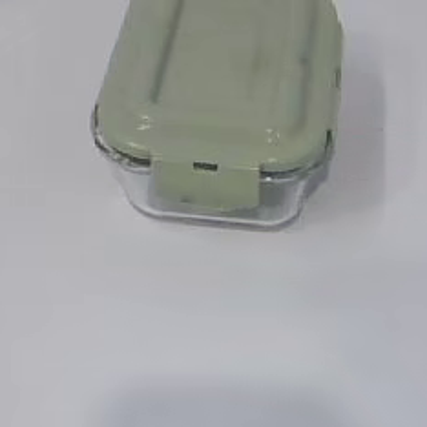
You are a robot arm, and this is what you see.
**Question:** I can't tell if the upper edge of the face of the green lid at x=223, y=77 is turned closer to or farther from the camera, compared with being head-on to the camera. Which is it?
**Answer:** Farther from the camera.

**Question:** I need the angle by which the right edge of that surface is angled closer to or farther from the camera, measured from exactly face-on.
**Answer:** Farther from the camera by 2°.

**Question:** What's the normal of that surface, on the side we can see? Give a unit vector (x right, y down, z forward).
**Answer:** (0.00, -0.71, -0.70)

